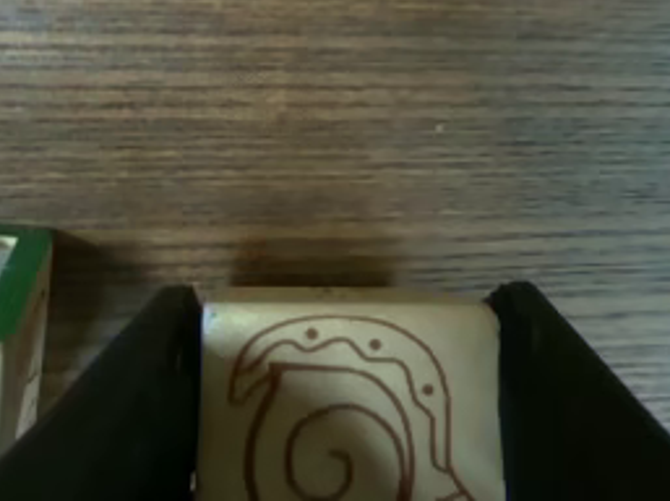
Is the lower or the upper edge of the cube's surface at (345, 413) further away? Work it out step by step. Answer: Normal (right, down, forward): x=0.12, y=0.24, z=-0.96
Result: Lower
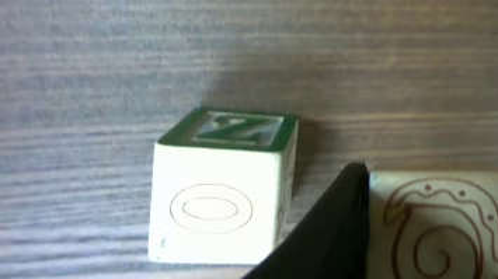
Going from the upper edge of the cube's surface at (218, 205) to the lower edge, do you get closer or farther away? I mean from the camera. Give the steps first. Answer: Normal (right, down, forward): x=-0.20, y=0.36, z=-0.91
Result: Farther away
